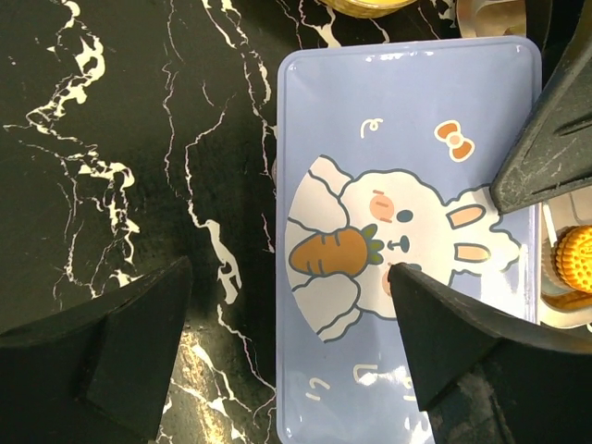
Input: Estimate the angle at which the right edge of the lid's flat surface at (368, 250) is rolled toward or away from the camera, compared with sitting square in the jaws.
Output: toward the camera by 9 degrees
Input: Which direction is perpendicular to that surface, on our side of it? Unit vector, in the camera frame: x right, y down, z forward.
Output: x=-0.16, y=-0.03, z=-0.99
